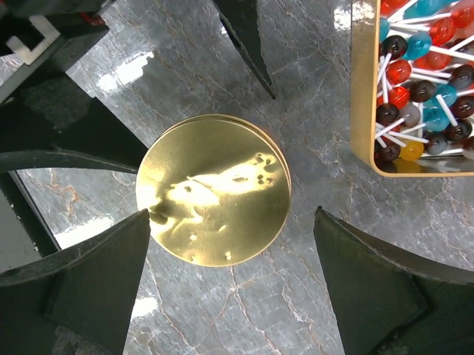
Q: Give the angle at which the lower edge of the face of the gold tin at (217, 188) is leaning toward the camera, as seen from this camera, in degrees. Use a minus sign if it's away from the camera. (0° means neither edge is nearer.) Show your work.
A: Normal (right, down, forward): [-0.07, 0.22, -0.97]
Result: -15
